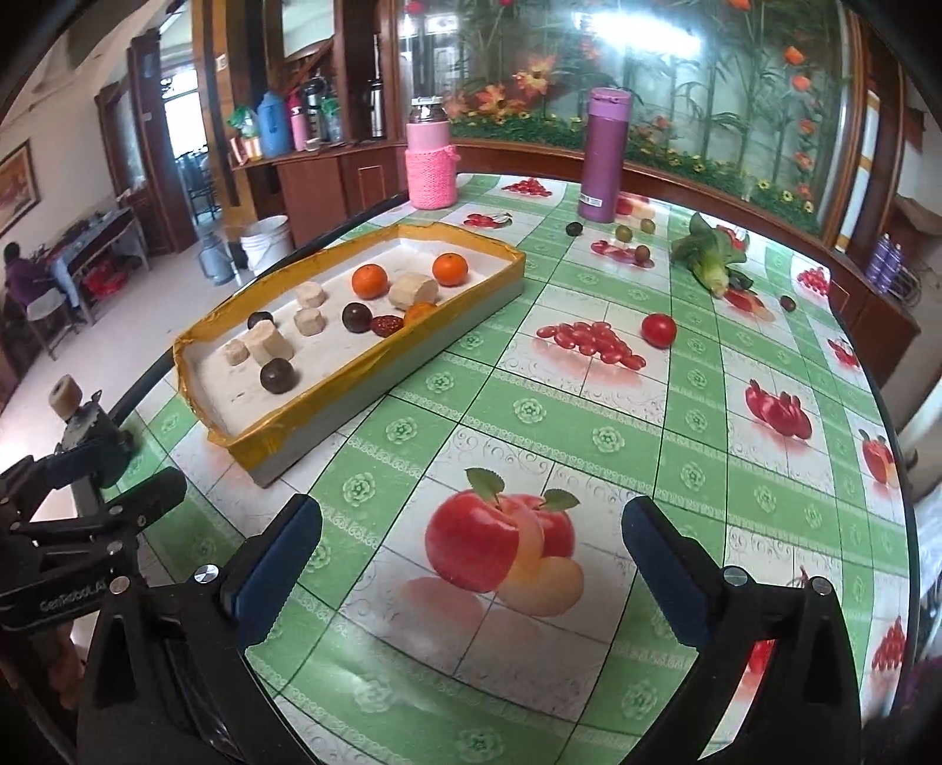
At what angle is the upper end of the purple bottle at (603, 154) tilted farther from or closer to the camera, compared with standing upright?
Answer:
0°
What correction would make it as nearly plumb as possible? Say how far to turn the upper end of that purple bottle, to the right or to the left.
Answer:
turn it 2° to the right
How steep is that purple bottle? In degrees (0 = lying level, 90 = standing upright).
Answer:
88°
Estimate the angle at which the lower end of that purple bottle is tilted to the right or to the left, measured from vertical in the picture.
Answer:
6° to the left
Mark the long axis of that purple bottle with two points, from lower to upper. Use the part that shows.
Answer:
(594, 221) and (609, 87)
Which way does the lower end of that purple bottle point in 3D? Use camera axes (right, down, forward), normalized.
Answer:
x=0.02, y=0.70, z=0.71
